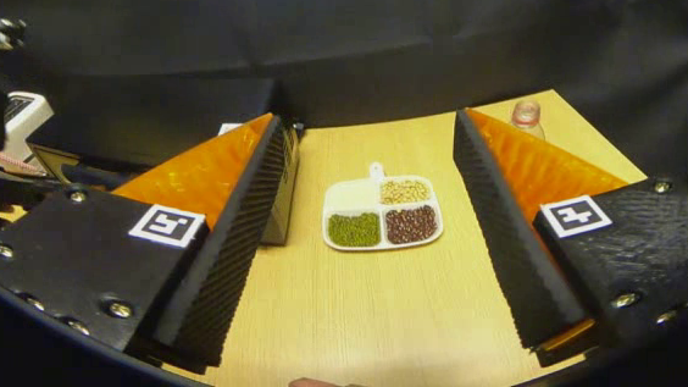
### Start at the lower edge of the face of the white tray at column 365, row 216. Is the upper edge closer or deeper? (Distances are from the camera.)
deeper

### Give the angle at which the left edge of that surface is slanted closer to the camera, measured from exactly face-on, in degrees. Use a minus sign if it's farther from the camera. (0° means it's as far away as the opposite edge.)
-8

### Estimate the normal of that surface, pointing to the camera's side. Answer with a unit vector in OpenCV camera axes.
[-0.14, -0.62, -0.77]

